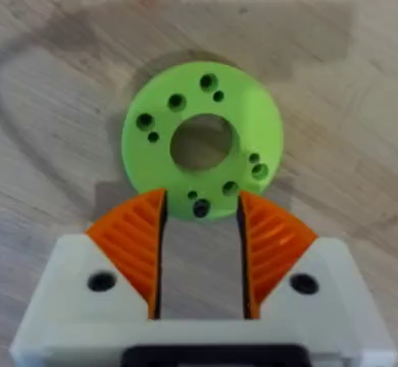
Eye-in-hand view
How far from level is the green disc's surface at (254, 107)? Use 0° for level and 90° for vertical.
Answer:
2 degrees.
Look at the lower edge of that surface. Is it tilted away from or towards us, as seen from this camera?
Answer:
Away.
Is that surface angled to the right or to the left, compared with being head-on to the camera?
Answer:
Right.
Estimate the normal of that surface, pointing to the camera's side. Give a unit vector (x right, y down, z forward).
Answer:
x=0.13, y=0.38, z=-0.92
